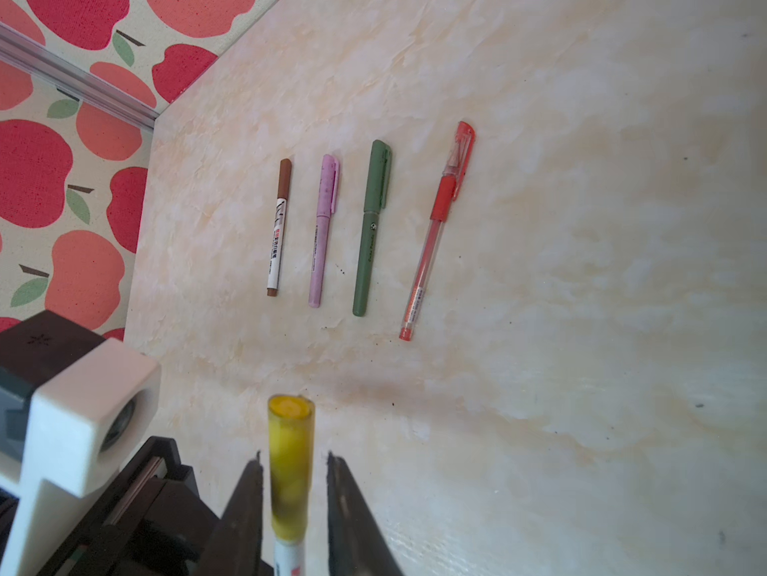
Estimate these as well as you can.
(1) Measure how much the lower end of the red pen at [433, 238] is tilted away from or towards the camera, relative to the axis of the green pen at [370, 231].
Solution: 3 degrees away
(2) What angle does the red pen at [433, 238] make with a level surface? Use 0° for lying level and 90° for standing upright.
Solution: 1 degree
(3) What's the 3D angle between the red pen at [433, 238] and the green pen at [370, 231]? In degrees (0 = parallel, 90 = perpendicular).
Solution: 9 degrees
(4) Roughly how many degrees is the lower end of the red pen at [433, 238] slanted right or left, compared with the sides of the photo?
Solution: 17 degrees left
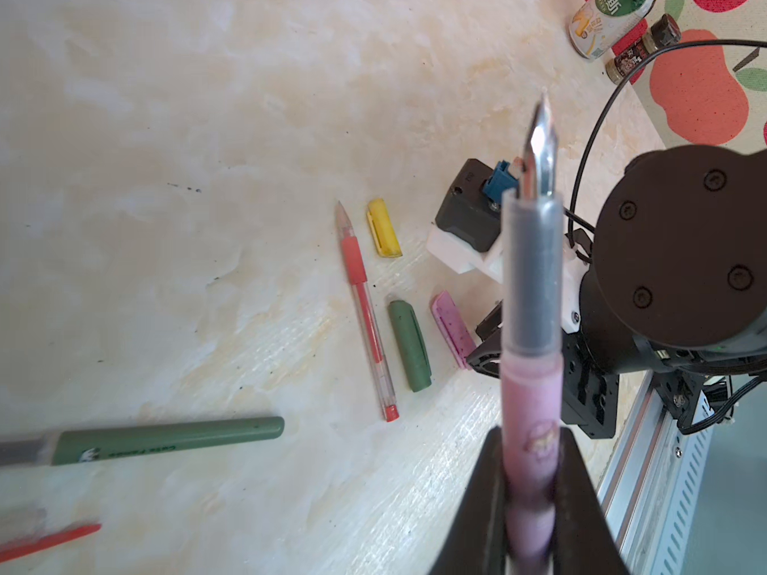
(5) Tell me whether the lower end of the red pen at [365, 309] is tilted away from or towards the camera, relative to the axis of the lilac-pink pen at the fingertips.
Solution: Towards
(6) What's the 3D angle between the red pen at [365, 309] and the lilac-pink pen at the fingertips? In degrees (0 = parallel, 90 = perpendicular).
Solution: 29 degrees
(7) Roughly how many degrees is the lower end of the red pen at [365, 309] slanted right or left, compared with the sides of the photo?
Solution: 14 degrees right
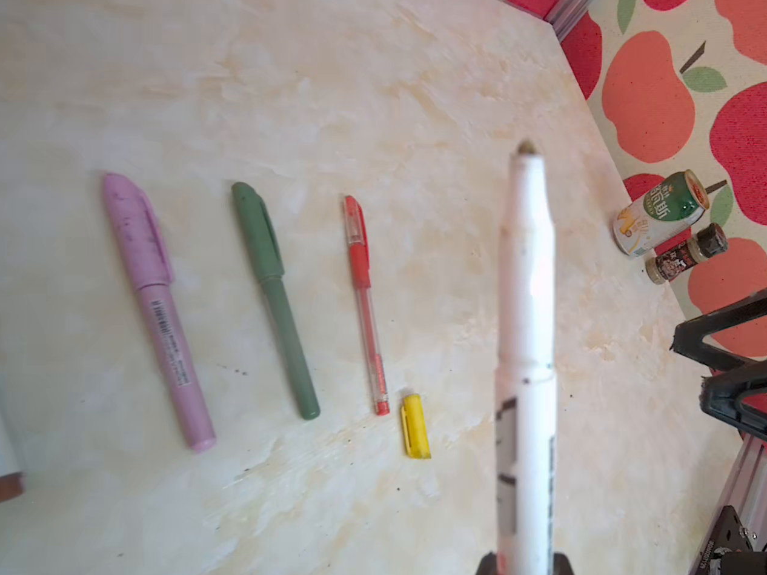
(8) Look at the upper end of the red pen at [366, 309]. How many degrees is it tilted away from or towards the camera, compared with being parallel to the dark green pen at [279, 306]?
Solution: 4 degrees away
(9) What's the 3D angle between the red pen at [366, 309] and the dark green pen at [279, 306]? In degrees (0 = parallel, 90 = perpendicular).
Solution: 9 degrees
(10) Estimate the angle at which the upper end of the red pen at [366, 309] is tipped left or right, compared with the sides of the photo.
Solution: 8 degrees left
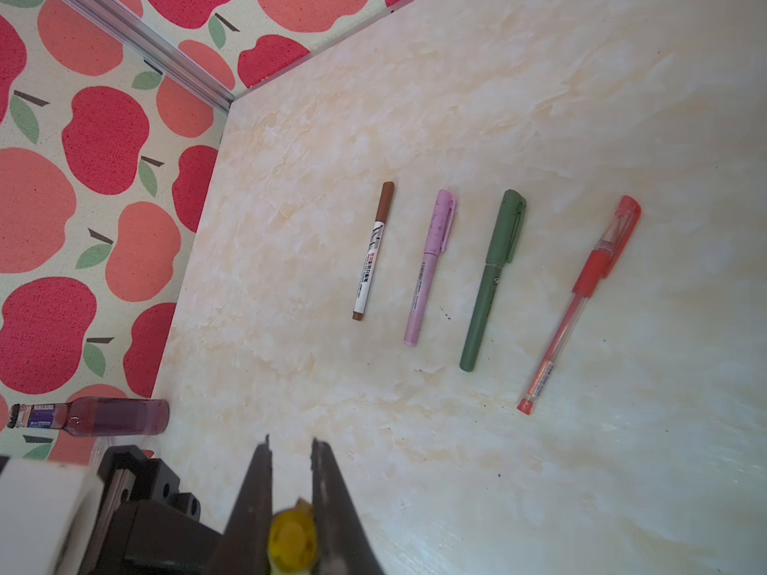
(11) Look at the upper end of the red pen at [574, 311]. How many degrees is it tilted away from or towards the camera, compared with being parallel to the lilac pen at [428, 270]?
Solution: 2 degrees towards
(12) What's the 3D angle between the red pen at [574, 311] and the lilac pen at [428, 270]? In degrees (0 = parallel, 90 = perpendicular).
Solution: 12 degrees
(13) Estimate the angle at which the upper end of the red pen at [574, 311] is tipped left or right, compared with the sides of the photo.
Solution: 28 degrees right
